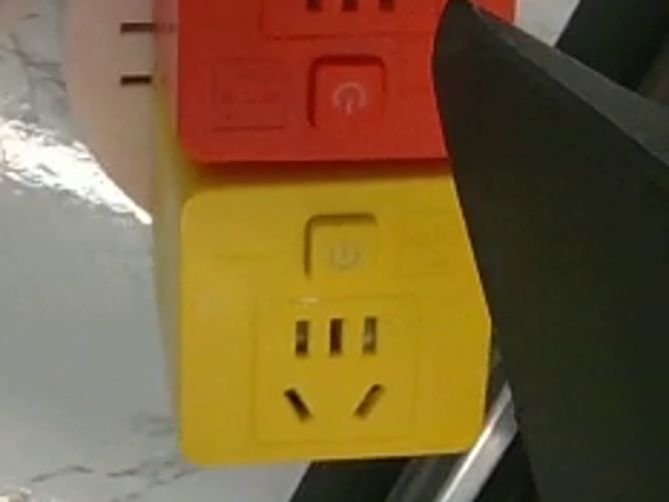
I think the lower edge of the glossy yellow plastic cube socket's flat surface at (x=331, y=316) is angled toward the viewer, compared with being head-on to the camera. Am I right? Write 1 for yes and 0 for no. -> 0
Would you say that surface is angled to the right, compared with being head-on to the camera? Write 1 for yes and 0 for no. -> 1
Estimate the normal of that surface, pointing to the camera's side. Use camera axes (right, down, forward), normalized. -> x=0.20, y=0.50, z=-0.84
